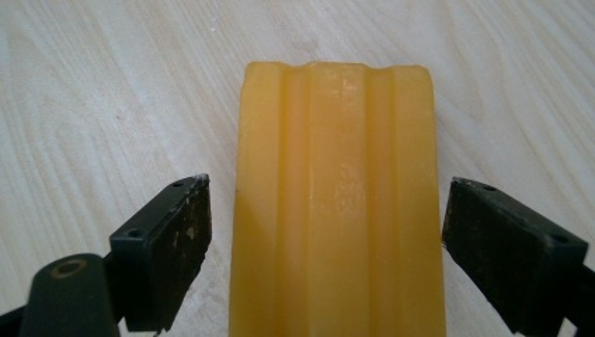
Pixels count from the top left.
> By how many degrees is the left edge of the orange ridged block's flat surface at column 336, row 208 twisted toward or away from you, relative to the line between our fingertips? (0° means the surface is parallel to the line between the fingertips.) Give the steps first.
Normal (right, down, forward): (0.03, -0.14, -0.99)
Line between the fingertips: (1.00, 0.01, 0.01)
Result: Toward by 1°
